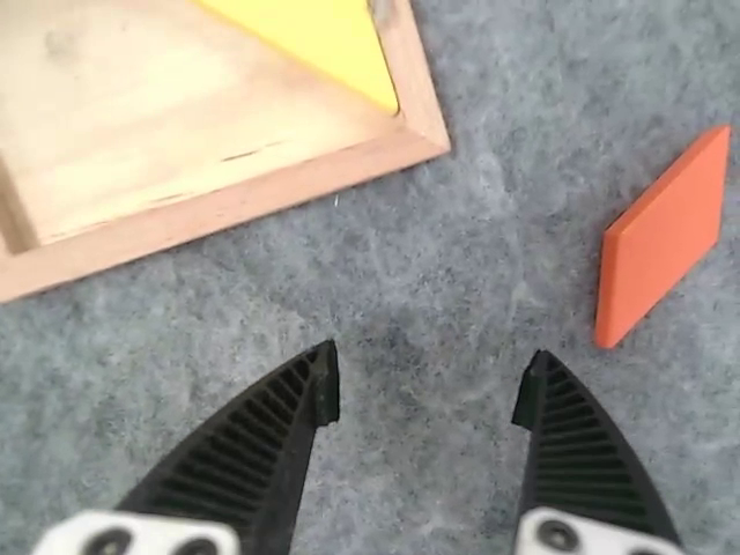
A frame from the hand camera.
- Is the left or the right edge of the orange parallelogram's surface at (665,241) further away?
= right
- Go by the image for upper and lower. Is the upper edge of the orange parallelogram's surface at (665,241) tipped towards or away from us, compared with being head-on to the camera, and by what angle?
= 7 degrees towards
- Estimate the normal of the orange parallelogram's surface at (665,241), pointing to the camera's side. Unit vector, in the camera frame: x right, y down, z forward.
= (0.19, 0.14, -0.97)
